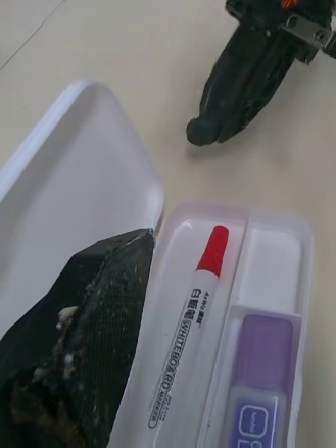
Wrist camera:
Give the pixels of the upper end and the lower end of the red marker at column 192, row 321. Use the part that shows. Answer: column 224, row 226 and column 154, row 430
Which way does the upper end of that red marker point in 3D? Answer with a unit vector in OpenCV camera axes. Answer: (0.35, -0.82, 0.46)
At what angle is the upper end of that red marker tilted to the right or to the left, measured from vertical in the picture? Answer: 19° right
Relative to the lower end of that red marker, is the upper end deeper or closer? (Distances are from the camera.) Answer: Deeper
